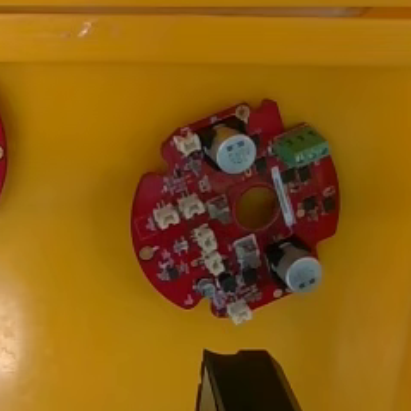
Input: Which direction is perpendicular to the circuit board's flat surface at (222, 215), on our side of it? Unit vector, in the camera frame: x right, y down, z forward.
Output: [0.37, 0.38, -0.85]
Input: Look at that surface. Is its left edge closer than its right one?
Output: Yes.
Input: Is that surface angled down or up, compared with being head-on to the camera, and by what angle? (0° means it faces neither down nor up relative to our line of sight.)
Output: 25 deg down.
